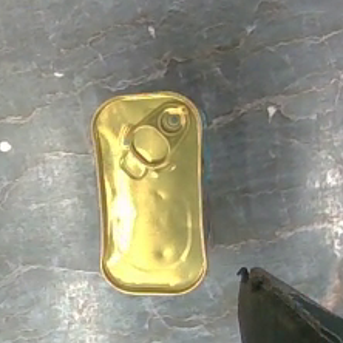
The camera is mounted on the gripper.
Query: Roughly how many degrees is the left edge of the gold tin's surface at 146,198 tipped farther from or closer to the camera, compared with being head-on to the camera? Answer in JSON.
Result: {"direction": "farther", "degrees": 13}
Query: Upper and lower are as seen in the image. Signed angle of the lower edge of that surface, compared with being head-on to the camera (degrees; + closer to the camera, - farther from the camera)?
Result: -8
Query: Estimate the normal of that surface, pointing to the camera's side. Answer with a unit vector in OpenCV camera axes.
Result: [-0.18, 0.08, -0.98]
